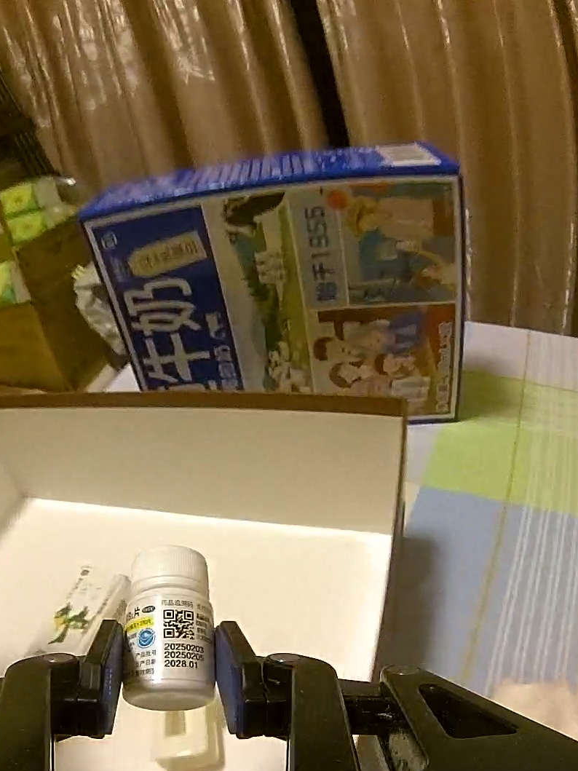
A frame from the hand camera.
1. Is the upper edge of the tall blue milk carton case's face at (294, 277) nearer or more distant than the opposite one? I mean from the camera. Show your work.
Normal (right, down, forward): [-0.01, 0.56, -0.83]
Result: nearer
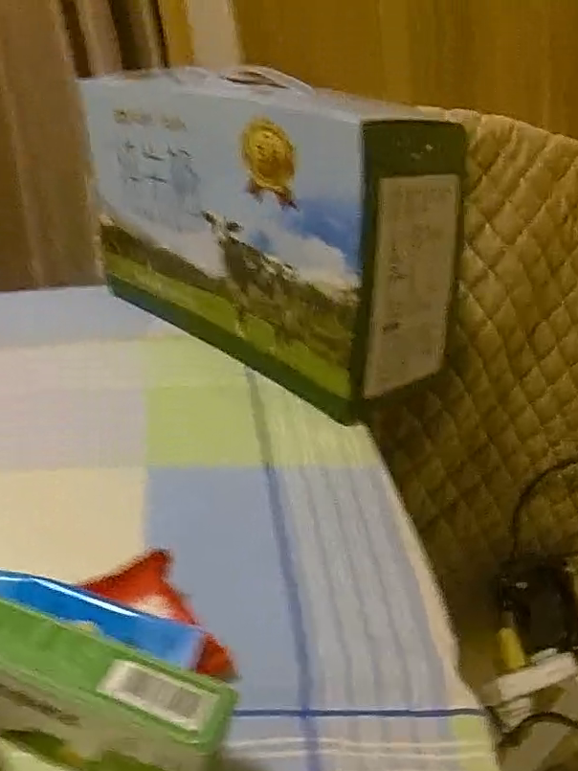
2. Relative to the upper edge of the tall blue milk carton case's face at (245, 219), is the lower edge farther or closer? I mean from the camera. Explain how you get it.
Normal (right, down, forward): [-0.69, 0.28, -0.66]
Result: farther
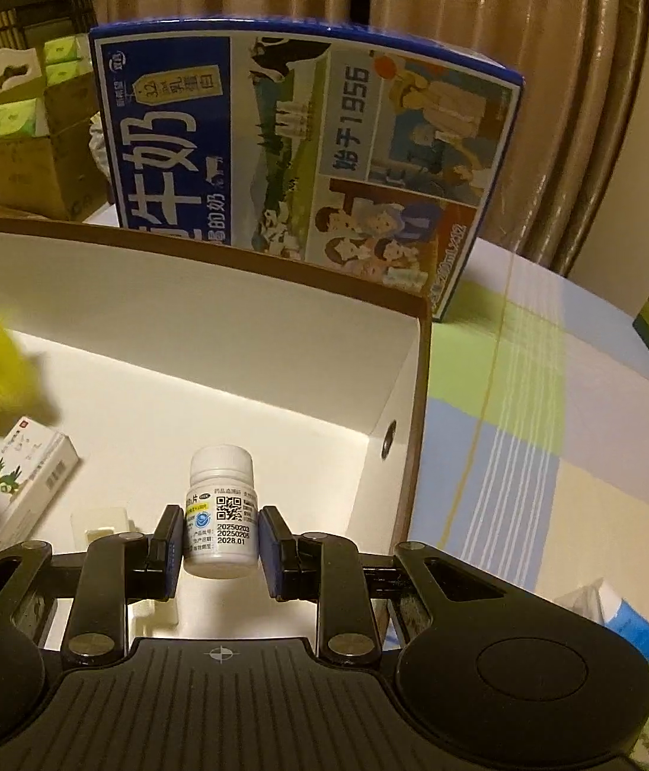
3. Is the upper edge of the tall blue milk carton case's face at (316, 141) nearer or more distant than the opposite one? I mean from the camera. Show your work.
Normal (right, down, forward): [-0.04, 0.77, -0.63]
Result: nearer
